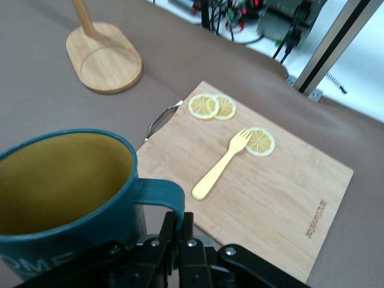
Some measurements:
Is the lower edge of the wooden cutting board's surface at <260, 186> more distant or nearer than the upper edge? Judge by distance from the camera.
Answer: Nearer.
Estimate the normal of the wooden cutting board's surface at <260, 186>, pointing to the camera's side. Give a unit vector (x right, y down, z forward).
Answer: [0.04, -0.44, -0.90]
